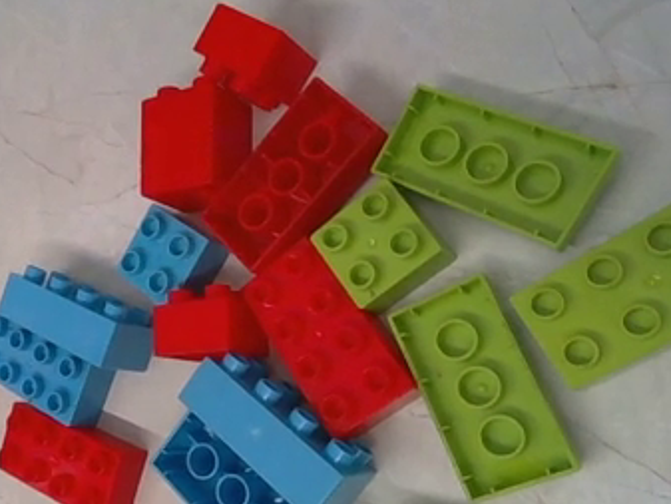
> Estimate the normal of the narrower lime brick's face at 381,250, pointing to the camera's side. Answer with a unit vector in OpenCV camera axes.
x=-0.37, y=-0.19, z=-0.91
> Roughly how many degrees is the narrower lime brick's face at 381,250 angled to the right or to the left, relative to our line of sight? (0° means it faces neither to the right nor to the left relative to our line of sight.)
Left by 19°.
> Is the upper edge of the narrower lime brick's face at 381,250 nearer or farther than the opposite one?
Farther.
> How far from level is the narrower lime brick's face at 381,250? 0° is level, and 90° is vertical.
1°.
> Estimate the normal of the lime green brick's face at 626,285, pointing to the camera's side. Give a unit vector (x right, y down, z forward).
x=-0.36, y=-0.19, z=-0.91
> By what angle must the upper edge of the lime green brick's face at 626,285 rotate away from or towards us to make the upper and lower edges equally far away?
Turn it towards us by 9°.
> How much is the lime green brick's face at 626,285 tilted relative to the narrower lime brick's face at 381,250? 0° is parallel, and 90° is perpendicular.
1°.
